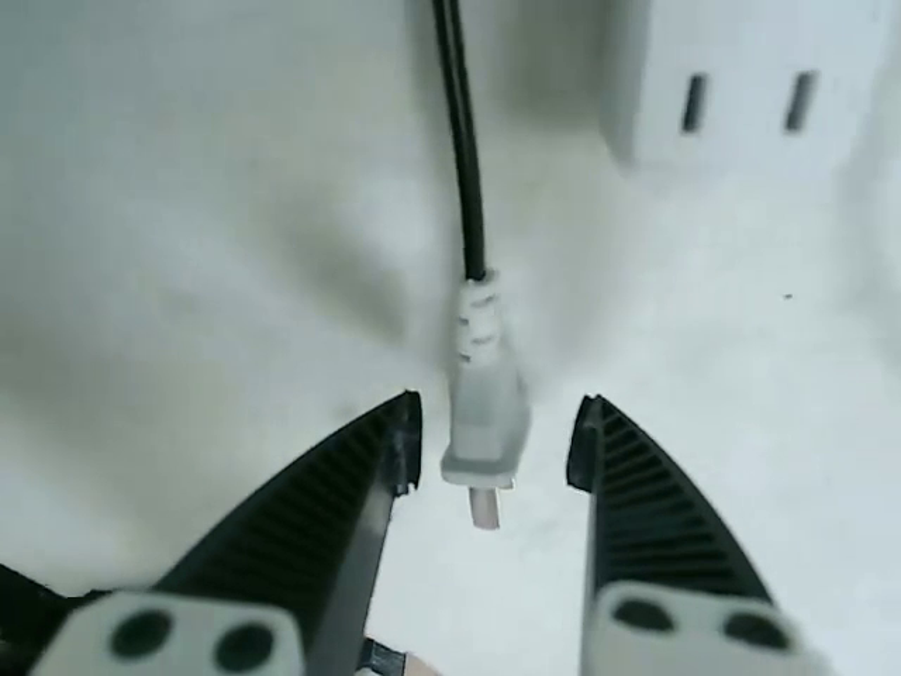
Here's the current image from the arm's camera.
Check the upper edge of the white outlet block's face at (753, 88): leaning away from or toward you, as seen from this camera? toward me
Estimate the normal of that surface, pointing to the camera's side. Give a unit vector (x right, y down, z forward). x=-0.07, y=0.55, z=-0.83
